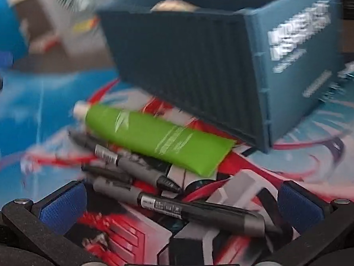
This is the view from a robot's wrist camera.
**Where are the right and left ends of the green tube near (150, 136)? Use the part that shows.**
(227, 163) and (73, 109)

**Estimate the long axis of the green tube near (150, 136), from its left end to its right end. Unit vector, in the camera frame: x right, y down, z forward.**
(0.80, 0.25, -0.54)

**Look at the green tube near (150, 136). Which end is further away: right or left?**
Left.

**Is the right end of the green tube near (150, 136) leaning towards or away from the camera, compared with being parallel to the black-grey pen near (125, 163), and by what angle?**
8° away.

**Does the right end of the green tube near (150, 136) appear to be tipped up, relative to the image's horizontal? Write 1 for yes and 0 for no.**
0

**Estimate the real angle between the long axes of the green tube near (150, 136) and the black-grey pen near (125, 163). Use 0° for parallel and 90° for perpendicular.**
8°.

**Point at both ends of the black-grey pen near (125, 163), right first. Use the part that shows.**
(183, 193) and (68, 131)

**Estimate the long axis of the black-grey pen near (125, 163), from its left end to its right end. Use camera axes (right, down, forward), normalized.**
(0.72, 0.24, -0.65)

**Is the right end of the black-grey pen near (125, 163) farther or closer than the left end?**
Closer.

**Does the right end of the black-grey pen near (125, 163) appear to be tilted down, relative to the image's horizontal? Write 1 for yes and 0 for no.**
1

